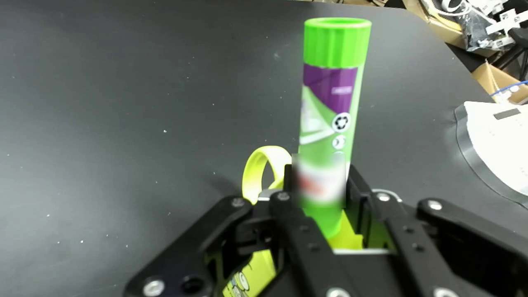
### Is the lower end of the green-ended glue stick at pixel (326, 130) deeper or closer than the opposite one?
deeper

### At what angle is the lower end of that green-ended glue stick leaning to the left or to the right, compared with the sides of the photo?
5 deg left

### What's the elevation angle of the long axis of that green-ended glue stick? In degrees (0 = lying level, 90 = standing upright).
53 deg

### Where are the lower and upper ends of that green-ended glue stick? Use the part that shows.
(316, 236) and (337, 17)

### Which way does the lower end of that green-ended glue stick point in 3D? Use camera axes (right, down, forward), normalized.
[0.00, 0.90, 0.43]

